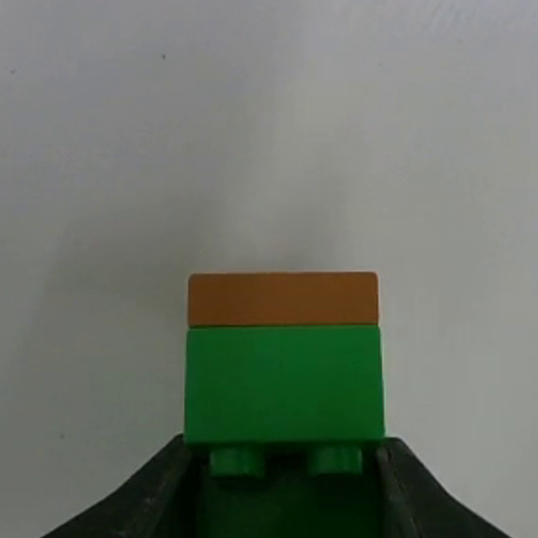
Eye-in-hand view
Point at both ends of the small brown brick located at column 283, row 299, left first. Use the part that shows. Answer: column 188, row 300 and column 377, row 298
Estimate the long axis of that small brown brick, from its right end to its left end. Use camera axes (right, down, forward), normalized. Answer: (-1.00, 0.01, 0.01)
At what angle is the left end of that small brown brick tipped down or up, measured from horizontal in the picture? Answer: 1° down
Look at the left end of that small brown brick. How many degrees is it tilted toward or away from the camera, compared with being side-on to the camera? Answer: 0°
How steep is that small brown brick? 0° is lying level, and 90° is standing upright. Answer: 10°
